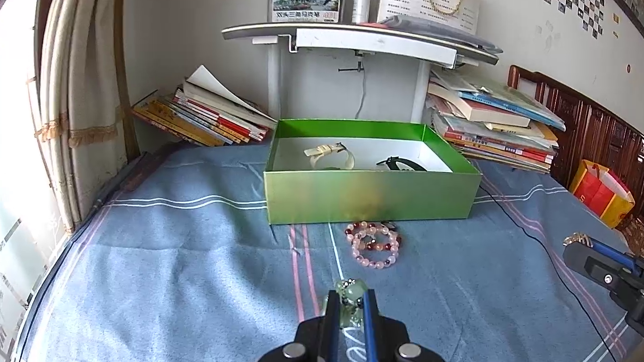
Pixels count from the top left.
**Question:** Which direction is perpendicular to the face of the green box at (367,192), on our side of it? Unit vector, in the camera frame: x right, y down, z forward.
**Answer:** [0.08, 0.49, -0.87]

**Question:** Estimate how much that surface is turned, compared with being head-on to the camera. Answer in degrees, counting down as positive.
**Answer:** 33

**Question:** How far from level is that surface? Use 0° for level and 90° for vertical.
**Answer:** 90 degrees

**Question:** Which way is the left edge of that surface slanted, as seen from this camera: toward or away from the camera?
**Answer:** toward

